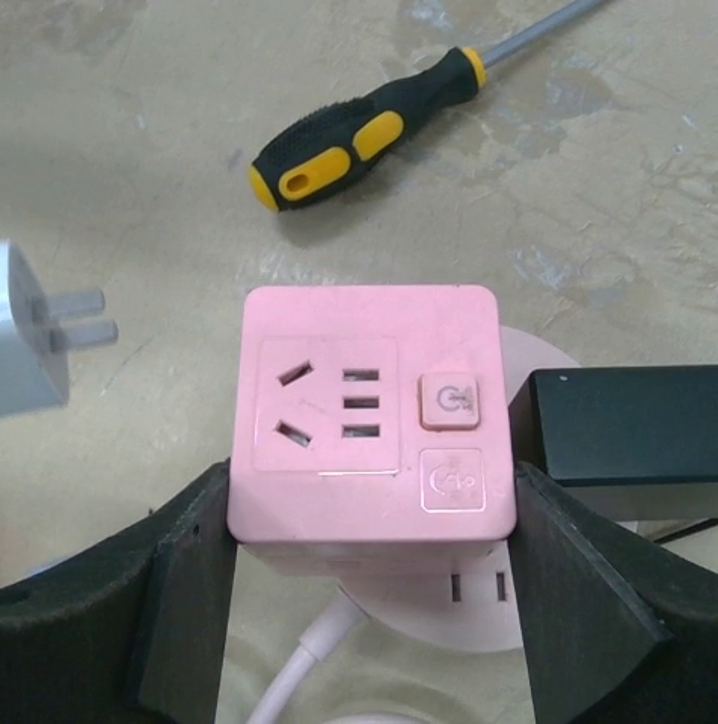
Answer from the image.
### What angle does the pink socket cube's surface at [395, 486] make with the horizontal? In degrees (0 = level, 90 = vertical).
12 deg

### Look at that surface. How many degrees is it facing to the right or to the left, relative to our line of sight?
0 deg

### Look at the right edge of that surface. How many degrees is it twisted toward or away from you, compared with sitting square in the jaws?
Toward me by 1 deg

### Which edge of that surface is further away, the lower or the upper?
The upper edge

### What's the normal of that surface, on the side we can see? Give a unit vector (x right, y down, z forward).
x=-0.05, y=-0.42, z=-0.91

